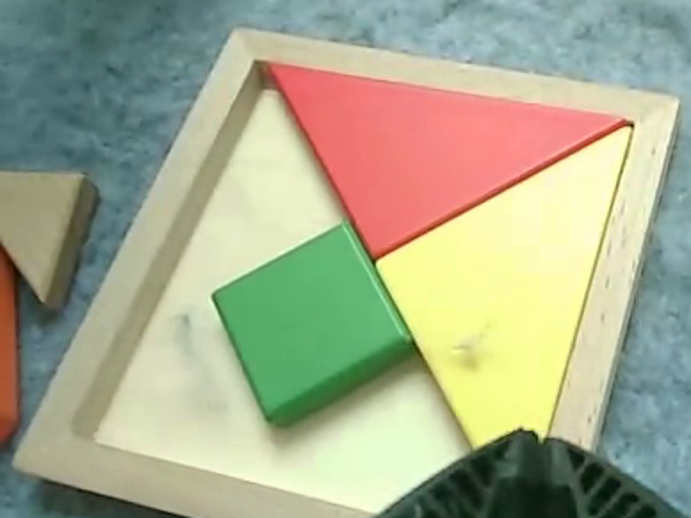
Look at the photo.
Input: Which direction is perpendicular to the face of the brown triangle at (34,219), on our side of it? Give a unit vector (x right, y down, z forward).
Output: x=-0.26, y=-0.45, z=-0.85
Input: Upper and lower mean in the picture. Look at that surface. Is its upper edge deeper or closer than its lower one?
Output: Deeper
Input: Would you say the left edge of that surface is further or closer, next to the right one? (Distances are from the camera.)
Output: Further
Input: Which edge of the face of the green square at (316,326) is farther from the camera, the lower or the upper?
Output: Upper
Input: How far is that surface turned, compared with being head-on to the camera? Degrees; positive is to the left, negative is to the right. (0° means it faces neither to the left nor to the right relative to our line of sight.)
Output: 24
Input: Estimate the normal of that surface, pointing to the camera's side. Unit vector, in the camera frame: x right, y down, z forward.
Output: x=-0.35, y=-0.44, z=-0.83
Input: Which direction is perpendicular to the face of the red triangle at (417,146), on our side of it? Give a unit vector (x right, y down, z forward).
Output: x=-0.34, y=-0.46, z=-0.82
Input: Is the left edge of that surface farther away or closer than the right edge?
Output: Farther away
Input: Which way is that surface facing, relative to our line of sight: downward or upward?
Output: Up
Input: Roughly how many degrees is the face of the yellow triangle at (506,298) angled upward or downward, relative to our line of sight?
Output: Up by 24 degrees
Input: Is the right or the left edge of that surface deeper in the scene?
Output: Left
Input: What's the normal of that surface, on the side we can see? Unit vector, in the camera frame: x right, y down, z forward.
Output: x=-0.33, y=-0.44, z=-0.83
